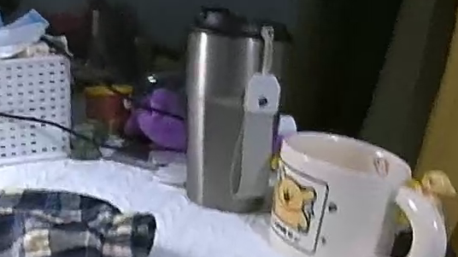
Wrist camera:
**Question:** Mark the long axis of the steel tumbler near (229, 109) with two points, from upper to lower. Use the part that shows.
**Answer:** (233, 8) and (224, 212)

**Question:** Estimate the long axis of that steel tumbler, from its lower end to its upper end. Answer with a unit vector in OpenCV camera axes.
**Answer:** x=0.06, y=-0.97, z=-0.22

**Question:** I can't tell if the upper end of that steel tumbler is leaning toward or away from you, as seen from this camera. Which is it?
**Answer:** Toward me

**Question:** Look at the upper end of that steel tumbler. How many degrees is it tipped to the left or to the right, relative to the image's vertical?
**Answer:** To the right by 2°

